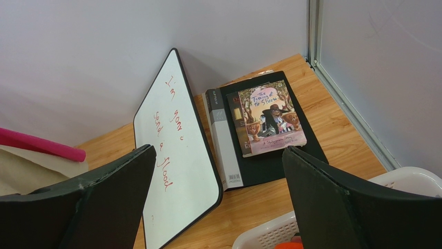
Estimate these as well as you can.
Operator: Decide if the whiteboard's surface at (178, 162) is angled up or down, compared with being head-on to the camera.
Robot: up
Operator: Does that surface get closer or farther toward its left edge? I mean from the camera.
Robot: farther
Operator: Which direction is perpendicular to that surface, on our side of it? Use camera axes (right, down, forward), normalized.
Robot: (-0.77, -0.17, -0.62)
